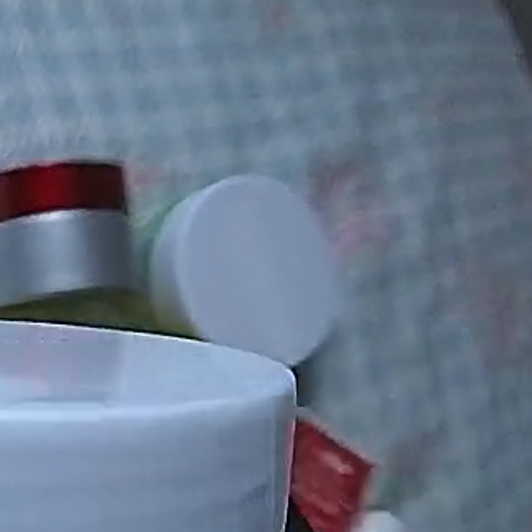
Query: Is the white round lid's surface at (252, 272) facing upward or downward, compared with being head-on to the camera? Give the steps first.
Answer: Normal (right, down, forward): x=0.68, y=-0.18, z=-0.71
Result: Up.
